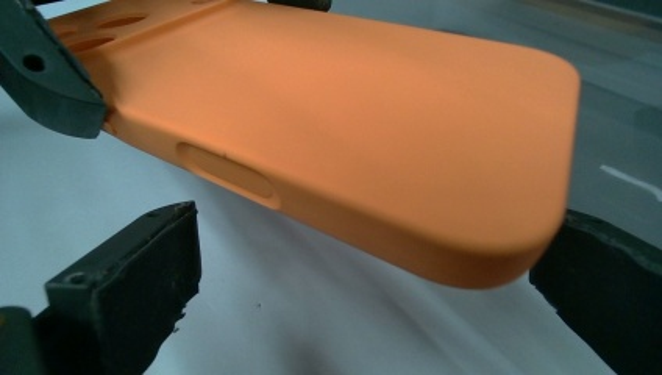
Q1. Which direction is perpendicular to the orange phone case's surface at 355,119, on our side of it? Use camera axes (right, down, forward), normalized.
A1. x=-0.02, y=-0.71, z=-0.71

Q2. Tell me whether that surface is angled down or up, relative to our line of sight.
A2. Up.

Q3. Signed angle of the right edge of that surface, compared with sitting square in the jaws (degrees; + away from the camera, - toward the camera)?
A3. -2

